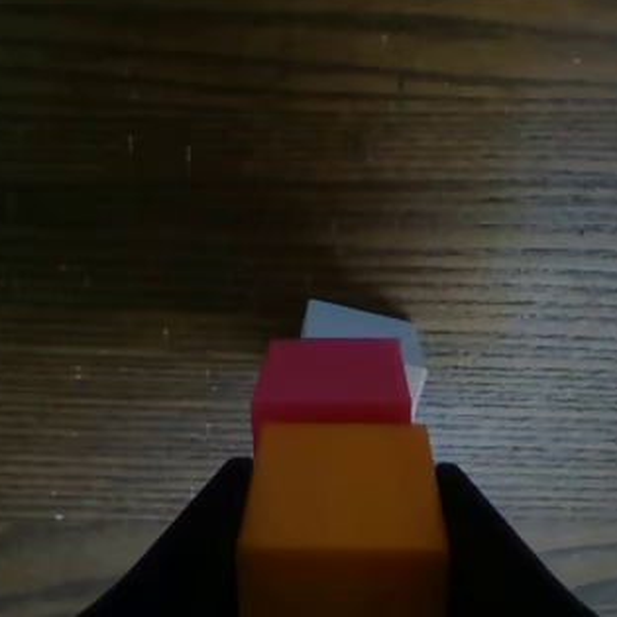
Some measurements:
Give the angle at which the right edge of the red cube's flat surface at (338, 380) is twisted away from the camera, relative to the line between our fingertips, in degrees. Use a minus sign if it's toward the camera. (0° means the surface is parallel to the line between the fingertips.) -2
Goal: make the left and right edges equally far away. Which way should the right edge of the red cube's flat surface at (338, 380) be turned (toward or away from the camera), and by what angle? Turn it away from the camera by 5°.
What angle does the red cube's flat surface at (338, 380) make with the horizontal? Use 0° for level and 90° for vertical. 89°.
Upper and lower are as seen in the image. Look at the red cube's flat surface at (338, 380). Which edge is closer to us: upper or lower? Lower.
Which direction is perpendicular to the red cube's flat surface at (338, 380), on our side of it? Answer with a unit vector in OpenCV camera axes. (-0.05, -0.94, -0.33)
